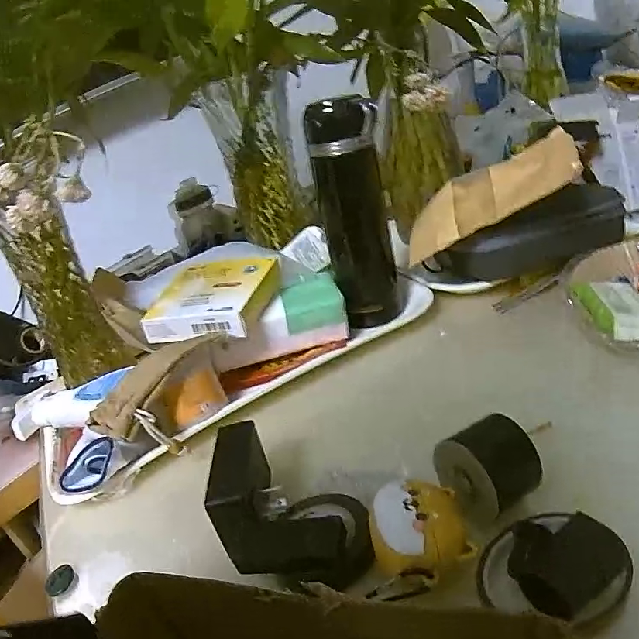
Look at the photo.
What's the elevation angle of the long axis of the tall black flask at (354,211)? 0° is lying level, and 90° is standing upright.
88°
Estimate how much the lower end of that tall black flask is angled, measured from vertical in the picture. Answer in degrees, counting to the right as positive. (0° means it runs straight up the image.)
11
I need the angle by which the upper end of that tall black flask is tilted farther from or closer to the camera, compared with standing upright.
1° farther
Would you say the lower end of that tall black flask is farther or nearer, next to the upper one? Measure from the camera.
farther
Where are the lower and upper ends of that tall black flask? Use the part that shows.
(377,325) and (333,98)
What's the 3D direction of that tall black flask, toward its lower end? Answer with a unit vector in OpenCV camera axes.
(0.25, 0.89, 0.39)
